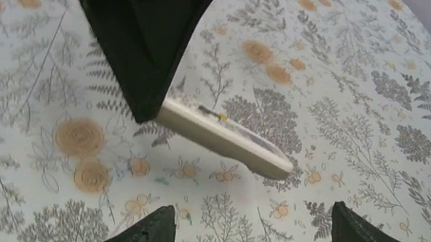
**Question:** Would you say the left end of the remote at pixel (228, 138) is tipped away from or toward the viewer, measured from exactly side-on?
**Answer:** Toward the viewer

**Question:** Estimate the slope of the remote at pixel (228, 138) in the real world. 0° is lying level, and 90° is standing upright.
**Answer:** 15 degrees

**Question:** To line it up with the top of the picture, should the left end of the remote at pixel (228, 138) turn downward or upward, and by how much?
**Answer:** Turn it 26 degrees downward

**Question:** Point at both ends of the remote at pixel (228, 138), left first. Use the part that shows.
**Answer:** (161, 106) and (293, 170)

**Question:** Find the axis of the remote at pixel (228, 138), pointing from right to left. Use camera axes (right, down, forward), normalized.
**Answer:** [-0.86, -0.42, -0.29]

